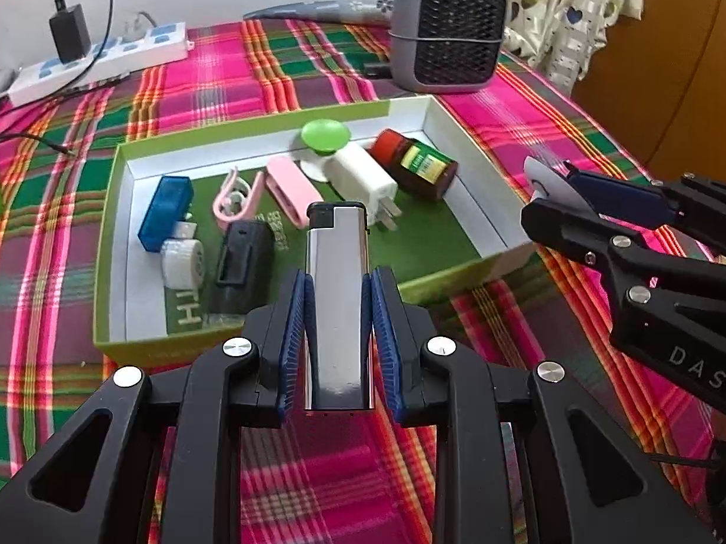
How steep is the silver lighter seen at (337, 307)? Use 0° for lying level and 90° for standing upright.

9 degrees

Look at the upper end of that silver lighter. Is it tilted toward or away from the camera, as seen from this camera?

away

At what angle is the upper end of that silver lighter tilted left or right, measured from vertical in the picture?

1 degree left

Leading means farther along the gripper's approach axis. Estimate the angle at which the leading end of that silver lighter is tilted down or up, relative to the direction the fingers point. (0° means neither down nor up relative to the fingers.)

39 degrees up

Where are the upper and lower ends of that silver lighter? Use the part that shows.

(336, 203) and (338, 411)

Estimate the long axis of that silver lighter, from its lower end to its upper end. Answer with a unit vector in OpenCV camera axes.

x=-0.04, y=-0.93, z=0.37

